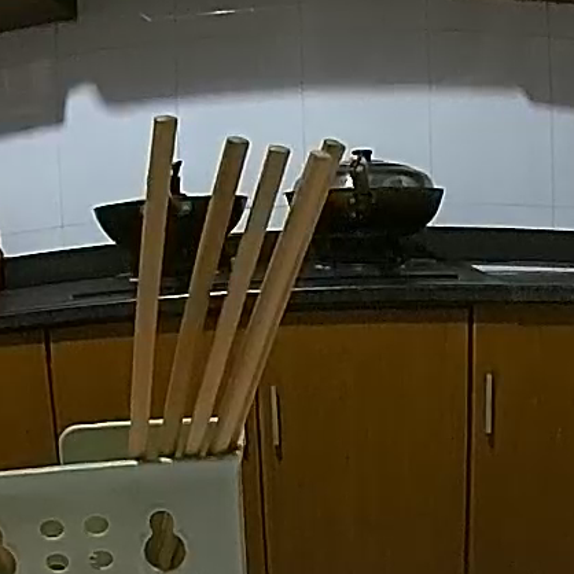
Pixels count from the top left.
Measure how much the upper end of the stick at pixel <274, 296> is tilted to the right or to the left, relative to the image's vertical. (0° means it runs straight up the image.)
right by 20°
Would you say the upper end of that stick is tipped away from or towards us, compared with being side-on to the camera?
towards
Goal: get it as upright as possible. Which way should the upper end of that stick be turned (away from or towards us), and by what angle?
turn it away from us by 20°
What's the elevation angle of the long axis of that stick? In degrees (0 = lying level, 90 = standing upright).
62°
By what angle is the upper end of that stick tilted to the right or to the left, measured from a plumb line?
right by 20°
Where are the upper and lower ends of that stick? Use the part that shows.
<332, 140> and <220, 455>
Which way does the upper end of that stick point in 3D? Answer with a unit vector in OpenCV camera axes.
(0.31, -0.88, -0.37)
